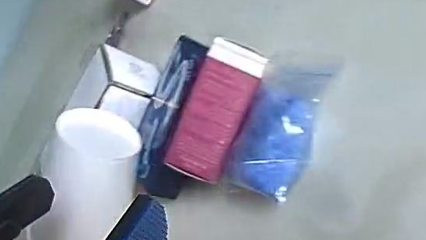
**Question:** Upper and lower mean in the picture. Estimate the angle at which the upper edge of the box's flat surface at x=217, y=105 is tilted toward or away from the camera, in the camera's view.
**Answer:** Toward by 5°

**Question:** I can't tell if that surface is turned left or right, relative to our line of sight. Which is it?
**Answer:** Left

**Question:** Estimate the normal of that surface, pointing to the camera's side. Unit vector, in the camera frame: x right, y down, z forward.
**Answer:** [-0.16, 0.12, -0.98]

